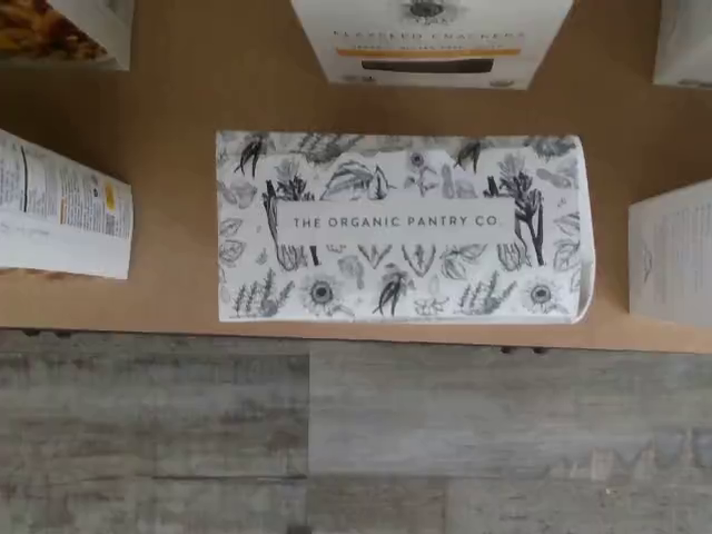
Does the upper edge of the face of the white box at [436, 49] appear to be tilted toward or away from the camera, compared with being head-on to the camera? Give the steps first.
Normal (right, down, forward): [-0.01, 1.00, -0.03]
Result: toward the camera
